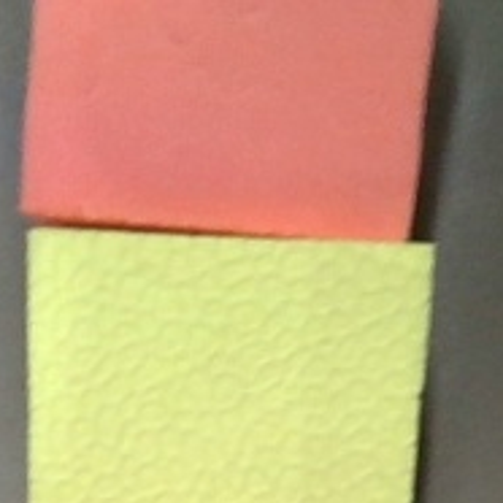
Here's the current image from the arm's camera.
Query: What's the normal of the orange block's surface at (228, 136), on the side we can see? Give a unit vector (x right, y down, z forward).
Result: [0.03, -0.10, -0.99]
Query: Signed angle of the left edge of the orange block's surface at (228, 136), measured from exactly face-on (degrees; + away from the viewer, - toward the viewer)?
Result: -1
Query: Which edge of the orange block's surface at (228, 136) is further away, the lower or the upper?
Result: Upper.
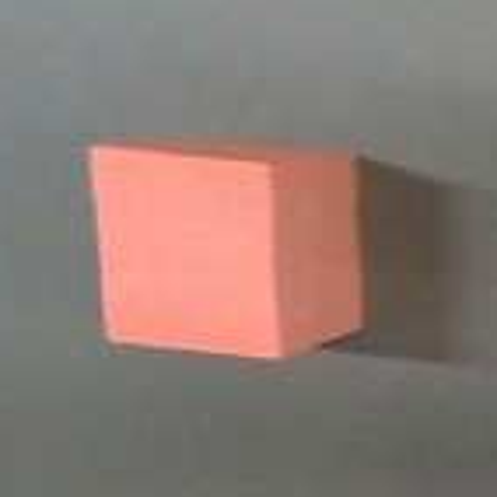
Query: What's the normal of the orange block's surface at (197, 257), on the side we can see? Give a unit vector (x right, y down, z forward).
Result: [-0.46, 0.15, -0.87]
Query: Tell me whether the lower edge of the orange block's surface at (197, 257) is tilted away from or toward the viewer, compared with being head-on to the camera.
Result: Away.
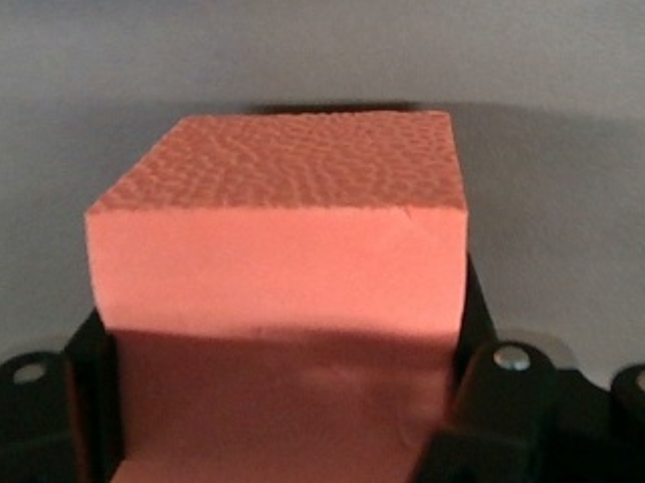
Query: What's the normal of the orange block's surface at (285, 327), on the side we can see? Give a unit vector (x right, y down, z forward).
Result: [-0.09, 0.46, -0.89]
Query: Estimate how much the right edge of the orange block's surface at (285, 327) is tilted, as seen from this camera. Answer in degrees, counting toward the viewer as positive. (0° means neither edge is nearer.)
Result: 9
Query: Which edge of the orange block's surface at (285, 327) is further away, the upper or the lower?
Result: Lower.
